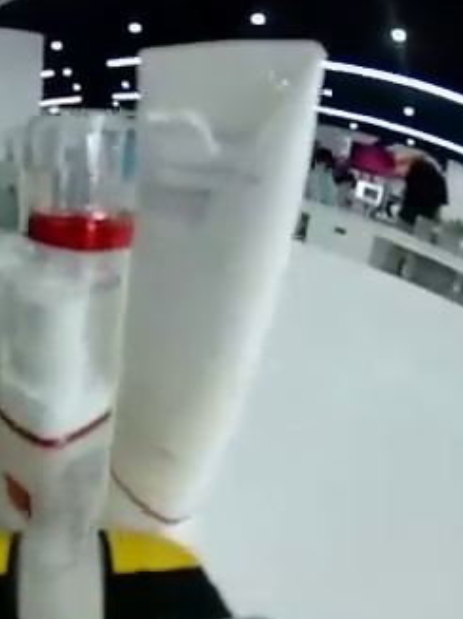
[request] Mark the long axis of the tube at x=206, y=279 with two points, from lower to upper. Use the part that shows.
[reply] x=141, y=533 and x=230, y=24
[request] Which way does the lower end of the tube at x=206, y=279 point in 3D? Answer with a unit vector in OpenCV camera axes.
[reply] (-0.22, 0.92, 0.31)
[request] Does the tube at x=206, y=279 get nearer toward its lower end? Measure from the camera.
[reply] No
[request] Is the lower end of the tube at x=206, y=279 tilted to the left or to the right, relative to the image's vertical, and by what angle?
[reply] 10° to the left
